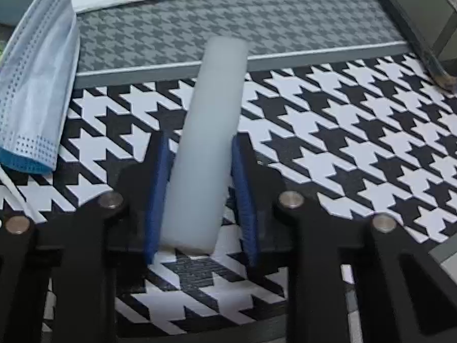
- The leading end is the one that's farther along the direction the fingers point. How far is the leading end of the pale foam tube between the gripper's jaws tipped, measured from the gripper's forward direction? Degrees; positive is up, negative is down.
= 33
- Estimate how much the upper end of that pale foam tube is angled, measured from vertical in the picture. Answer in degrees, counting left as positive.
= -12
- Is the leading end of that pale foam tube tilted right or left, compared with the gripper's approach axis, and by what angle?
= Right by 13°
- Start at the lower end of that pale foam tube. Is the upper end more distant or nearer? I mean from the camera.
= More distant
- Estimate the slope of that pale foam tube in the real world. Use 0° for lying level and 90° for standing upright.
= 1°
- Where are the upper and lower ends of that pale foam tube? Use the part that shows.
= column 227, row 37 and column 183, row 251
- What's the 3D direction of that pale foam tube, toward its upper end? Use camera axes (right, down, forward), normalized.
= x=0.14, y=-0.91, z=0.38
